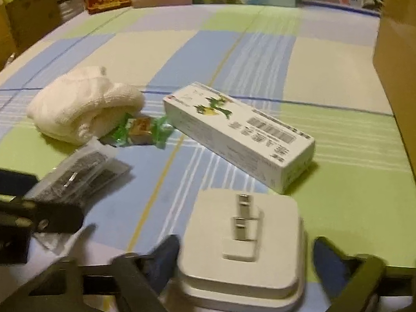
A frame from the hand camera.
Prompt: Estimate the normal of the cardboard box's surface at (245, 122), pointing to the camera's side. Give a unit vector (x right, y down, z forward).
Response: (-0.10, -0.73, -0.67)

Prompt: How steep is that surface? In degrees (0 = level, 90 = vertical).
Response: 2°

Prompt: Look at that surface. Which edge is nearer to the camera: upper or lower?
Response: lower

